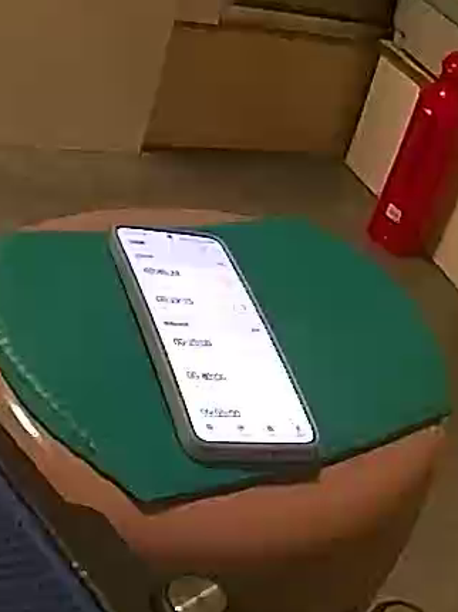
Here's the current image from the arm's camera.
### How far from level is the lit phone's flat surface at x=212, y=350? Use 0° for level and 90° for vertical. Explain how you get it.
Normal (right, down, forward): x=0.39, y=-0.77, z=-0.51
Up: x=0.39, y=-0.77, z=-0.50
Result: 0 degrees.

